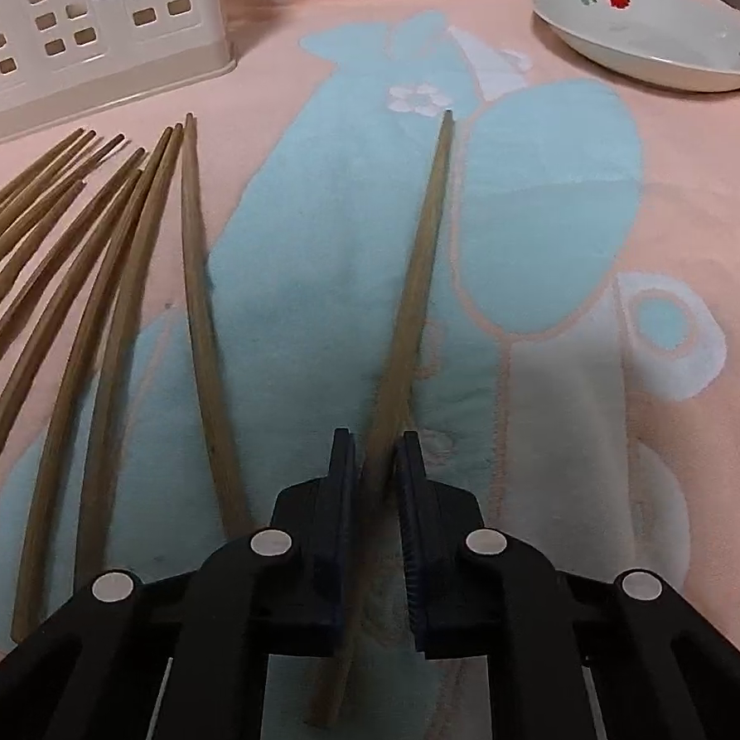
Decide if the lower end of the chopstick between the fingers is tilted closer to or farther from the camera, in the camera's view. closer
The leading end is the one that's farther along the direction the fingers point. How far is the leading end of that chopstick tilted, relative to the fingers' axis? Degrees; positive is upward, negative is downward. 38
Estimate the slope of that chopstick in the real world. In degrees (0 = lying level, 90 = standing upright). 0°
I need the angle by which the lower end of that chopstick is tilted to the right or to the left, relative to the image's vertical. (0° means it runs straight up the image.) 11° left
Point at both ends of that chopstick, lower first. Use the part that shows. (323, 727) and (446, 110)
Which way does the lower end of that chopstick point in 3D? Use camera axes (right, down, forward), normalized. [-0.19, 0.84, -0.51]
